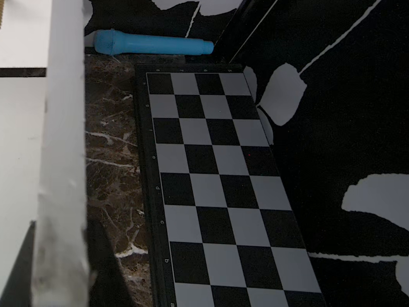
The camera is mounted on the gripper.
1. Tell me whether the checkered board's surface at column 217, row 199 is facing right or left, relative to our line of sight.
right
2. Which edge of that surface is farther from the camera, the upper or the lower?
upper
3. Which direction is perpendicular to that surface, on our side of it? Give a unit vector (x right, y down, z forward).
[0.36, -0.32, -0.88]
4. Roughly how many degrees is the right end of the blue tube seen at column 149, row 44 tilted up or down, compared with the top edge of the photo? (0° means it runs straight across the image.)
down by 3°
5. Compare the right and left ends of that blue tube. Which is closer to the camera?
left
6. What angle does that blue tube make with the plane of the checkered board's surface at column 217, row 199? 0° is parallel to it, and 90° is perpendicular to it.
8°
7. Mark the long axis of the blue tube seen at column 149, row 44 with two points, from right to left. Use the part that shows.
column 213, row 48 and column 94, row 41
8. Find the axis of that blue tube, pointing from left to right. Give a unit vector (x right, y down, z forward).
[0.86, -0.03, 0.51]
